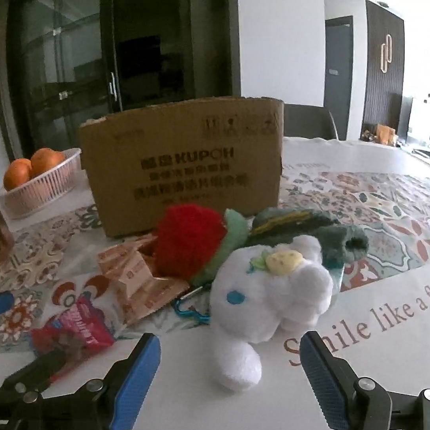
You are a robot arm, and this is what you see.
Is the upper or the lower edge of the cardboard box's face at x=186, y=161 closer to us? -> The upper edge.
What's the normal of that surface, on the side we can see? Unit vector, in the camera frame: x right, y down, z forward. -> (0.16, 0.49, -0.86)
